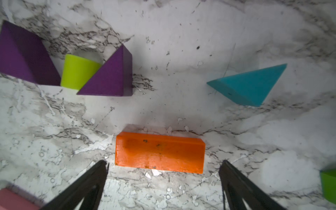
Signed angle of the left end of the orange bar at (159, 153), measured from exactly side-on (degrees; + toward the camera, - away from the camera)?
-2
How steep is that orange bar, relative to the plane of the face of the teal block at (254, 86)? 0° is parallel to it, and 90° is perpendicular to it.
2°.
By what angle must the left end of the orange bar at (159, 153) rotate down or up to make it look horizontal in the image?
Turn it 6° down.
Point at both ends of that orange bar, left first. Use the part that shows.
(113, 148) and (205, 158)
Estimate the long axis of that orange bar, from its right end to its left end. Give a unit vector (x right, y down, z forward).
x=-1.00, y=-0.08, z=0.00
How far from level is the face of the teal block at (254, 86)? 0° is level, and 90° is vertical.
1°.
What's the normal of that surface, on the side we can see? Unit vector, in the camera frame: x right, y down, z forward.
x=0.02, y=0.07, z=-1.00
